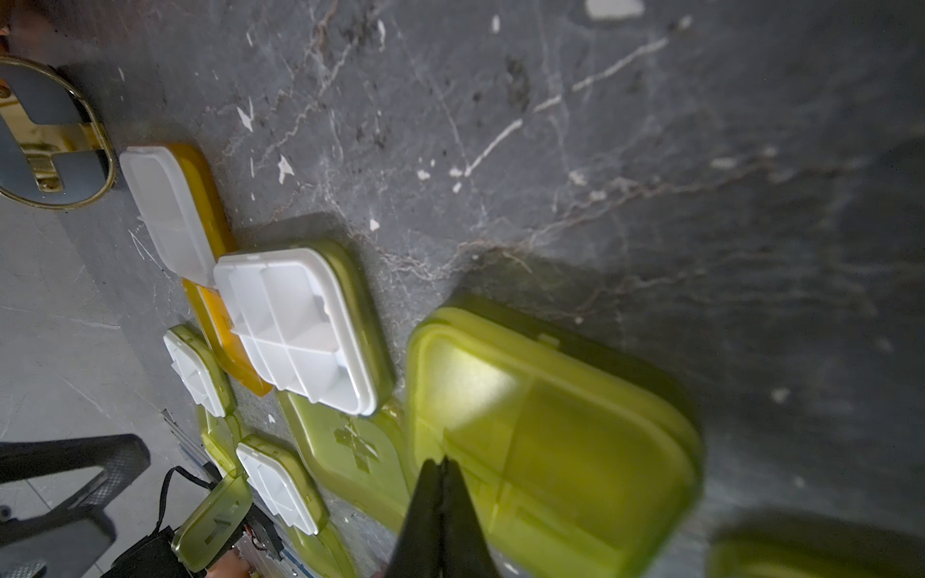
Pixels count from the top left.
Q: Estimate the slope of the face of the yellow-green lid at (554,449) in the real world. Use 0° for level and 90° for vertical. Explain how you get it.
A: Normal (right, down, forward): x=-0.47, y=0.28, z=-0.84
Up: x=-0.50, y=0.39, z=-0.77
Result: 8 degrees
